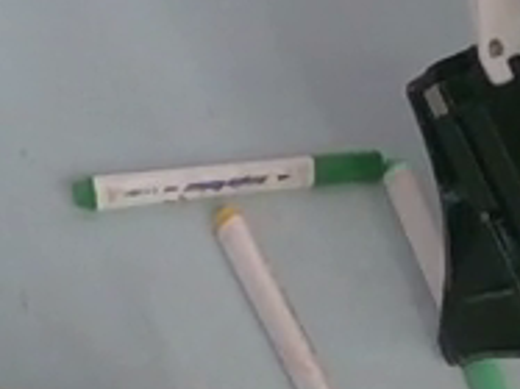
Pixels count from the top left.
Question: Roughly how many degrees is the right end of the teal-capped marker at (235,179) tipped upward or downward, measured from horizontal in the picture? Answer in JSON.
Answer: {"direction": "up", "degrees": 6}

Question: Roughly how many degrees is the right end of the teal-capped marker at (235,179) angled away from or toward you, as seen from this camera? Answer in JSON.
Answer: {"direction": "away", "degrees": 13}

